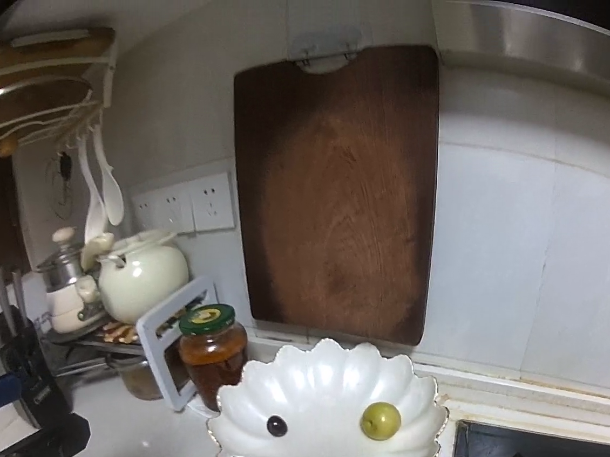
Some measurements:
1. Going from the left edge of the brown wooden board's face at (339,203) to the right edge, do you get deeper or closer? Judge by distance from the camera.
closer
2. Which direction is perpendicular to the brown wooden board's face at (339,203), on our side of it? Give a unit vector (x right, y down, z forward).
[-0.45, 0.18, -0.87]
